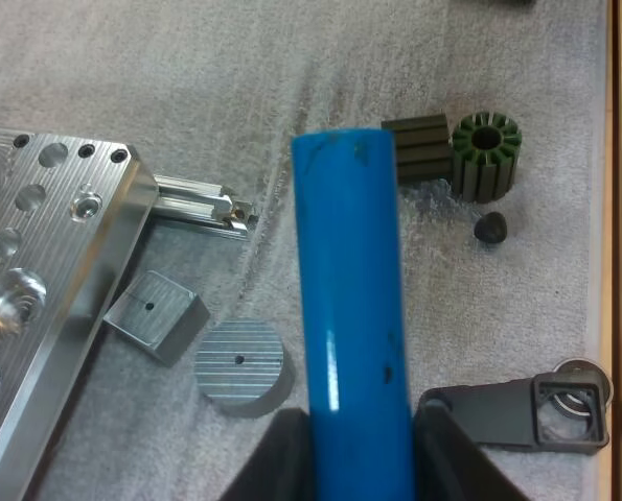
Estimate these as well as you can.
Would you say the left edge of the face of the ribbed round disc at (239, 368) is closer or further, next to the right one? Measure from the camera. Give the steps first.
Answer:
Normal (right, down, forward): (-0.17, -0.47, -0.87)
Result: Further
